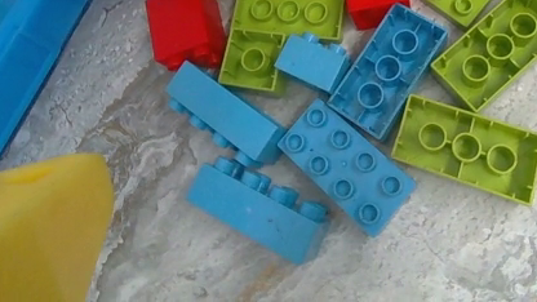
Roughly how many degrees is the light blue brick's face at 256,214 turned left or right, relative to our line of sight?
20° left.

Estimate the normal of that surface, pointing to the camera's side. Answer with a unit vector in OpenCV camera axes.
[-0.32, -0.08, -0.94]

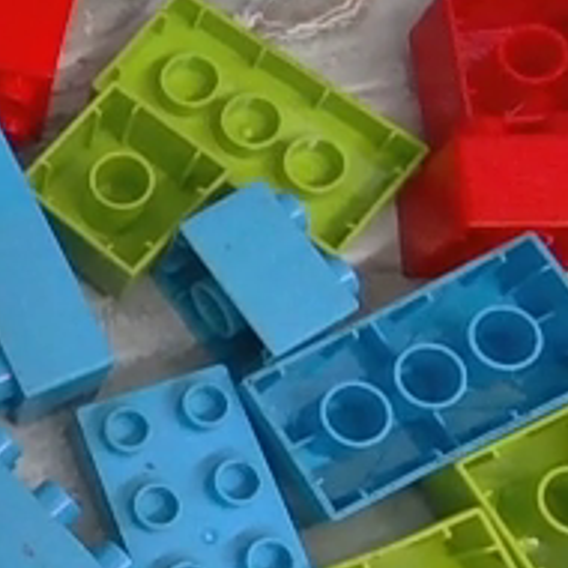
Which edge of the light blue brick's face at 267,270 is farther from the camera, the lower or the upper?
The upper edge.

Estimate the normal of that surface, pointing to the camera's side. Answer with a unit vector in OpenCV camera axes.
[0.23, -0.31, -0.92]

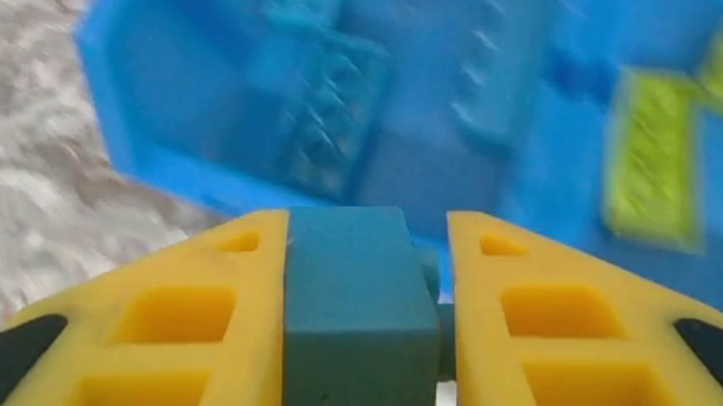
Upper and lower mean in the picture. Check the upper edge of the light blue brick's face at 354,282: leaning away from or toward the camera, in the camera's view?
Away from the camera.

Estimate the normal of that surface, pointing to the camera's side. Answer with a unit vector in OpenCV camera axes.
[0.03, -0.82, -0.57]

